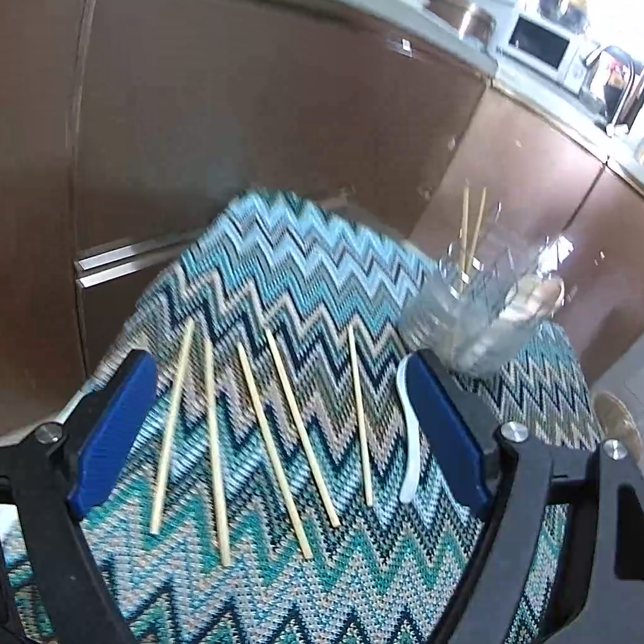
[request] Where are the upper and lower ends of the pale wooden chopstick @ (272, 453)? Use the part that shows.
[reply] (239, 343) and (309, 559)
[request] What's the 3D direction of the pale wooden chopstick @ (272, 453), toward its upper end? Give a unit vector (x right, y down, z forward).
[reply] x=-0.36, y=-0.77, z=0.53
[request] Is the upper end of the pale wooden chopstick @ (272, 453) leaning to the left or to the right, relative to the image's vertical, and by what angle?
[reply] 18° left
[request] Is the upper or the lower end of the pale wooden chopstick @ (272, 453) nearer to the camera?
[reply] Lower
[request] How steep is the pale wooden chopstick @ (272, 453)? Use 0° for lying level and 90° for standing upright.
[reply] 0°
